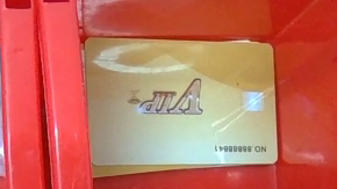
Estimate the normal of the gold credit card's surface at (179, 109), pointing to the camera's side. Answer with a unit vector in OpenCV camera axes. [0.28, -0.31, -0.91]
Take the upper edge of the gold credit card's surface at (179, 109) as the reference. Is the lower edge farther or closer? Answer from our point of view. closer
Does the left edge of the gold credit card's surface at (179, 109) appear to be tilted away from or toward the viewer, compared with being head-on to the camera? toward
